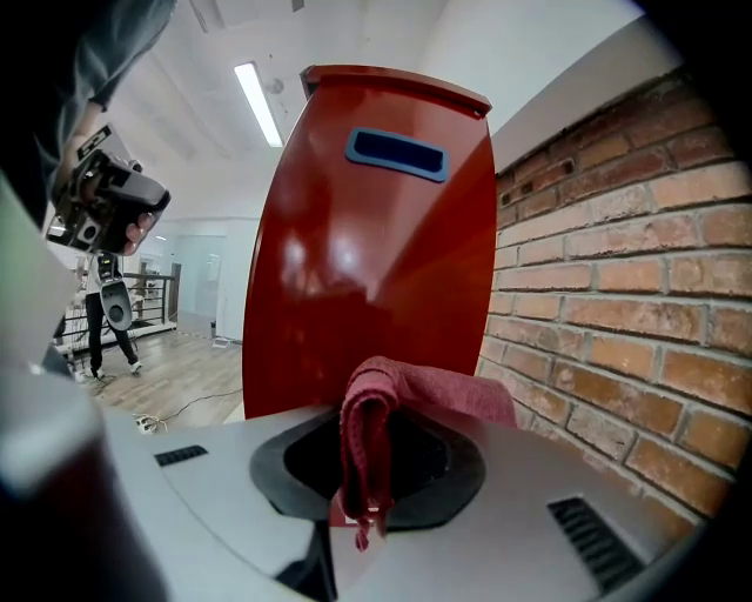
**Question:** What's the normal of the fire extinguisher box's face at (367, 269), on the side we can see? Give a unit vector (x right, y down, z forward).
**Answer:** [0.11, 0.06, -0.99]

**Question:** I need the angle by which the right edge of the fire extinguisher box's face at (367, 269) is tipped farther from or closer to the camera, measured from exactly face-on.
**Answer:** 4 degrees farther.

